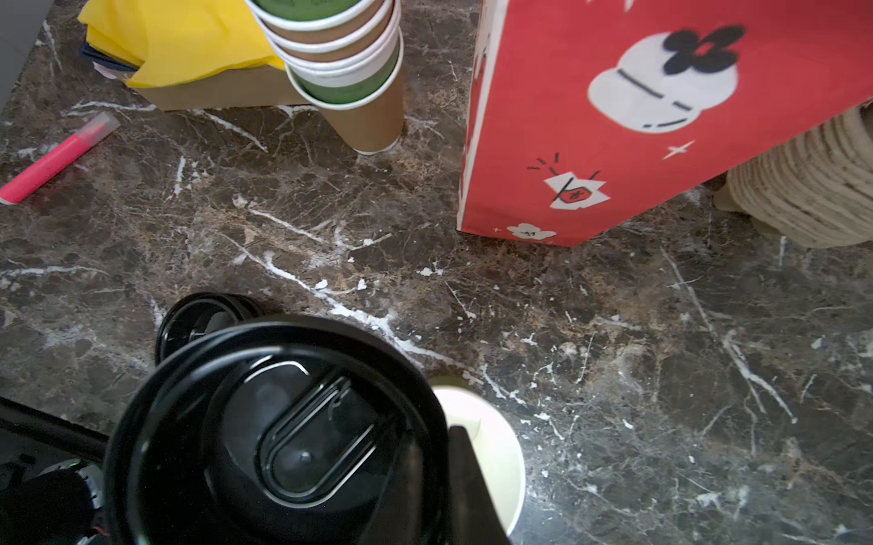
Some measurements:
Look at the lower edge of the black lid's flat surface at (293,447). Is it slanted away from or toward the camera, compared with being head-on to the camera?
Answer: away from the camera
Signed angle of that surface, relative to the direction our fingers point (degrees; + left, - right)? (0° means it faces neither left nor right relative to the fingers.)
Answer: 0
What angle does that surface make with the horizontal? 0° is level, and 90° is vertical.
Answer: 13 degrees
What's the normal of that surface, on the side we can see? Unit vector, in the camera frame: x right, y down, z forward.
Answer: x=0.00, y=0.09, z=-1.00
